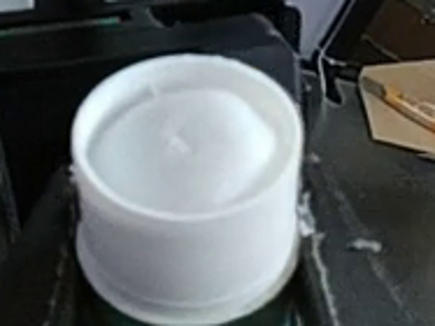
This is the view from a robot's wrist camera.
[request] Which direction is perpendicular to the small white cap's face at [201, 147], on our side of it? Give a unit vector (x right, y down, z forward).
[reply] x=0.00, y=-0.35, z=-0.94
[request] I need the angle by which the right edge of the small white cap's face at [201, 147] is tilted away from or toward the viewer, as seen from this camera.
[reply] 1° toward the viewer.
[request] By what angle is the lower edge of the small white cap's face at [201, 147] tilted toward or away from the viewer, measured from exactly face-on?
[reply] 21° toward the viewer.
